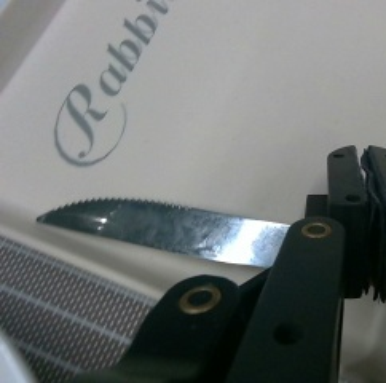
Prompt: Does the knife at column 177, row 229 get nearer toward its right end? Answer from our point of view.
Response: Yes.

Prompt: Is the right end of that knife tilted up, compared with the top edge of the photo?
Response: No.

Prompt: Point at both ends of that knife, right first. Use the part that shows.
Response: column 283, row 249 and column 42, row 205

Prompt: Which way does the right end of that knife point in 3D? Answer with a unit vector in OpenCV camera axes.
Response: x=0.84, y=0.14, z=-0.52

